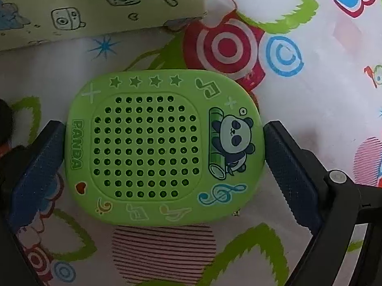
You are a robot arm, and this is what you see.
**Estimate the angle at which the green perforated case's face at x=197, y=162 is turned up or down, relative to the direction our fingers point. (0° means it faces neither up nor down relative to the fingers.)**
Up by 41°

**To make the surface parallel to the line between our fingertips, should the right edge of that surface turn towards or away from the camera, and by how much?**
Turn it away from the camera by 1°

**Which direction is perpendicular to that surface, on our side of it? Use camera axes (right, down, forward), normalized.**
[0.09, -0.11, -0.99]

